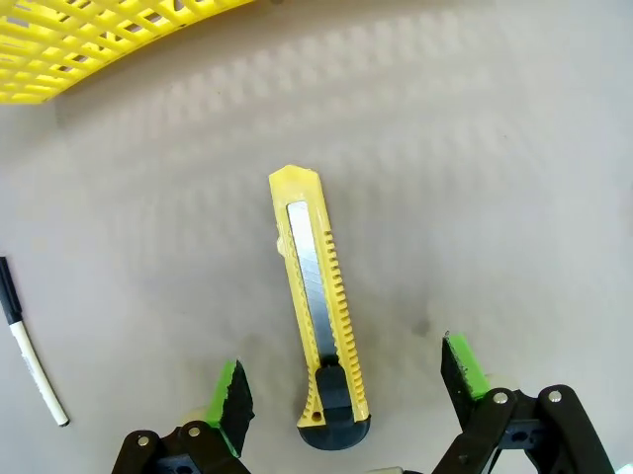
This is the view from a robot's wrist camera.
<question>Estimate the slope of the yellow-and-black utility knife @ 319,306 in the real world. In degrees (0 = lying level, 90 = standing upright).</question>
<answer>6 degrees</answer>
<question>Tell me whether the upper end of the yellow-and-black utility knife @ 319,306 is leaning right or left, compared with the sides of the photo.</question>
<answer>left</answer>
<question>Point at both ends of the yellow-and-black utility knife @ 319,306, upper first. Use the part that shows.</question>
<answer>290,164 and 349,447</answer>
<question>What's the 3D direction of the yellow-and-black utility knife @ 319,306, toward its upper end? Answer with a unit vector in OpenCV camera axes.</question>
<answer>(-0.20, -0.98, 0.02)</answer>
